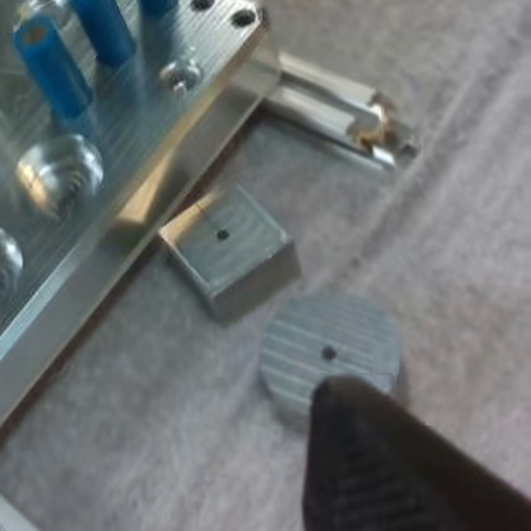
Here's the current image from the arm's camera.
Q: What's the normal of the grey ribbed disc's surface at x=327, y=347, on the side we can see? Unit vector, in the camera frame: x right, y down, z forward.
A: [-0.19, -0.45, -0.87]
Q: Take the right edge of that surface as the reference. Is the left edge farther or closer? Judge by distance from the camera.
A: Farther
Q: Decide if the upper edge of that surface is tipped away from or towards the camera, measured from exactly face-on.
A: Away from the camera
